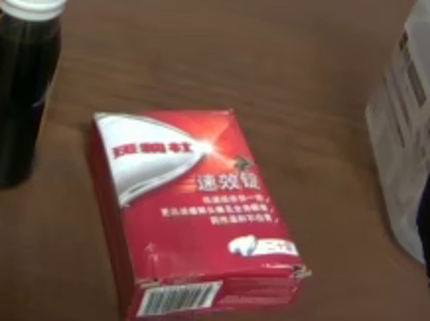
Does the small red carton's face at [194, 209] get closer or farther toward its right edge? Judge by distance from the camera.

Farther.

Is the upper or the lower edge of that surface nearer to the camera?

Lower.

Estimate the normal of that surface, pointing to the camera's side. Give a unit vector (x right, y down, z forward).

x=0.26, y=-0.61, z=-0.75

